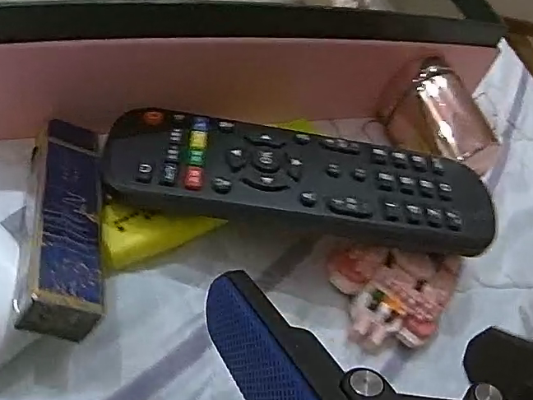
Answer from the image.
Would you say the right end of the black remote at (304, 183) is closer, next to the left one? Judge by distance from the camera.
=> no
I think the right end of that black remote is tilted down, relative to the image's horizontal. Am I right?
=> yes
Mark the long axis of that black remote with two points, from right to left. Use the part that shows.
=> (496, 223) and (105, 143)
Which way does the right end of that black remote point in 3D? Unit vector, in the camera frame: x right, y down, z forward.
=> (0.97, 0.20, 0.14)
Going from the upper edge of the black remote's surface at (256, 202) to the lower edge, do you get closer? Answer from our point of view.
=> yes
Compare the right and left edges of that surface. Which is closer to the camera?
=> left
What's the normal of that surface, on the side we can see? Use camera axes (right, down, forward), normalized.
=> (0.24, -0.65, -0.72)
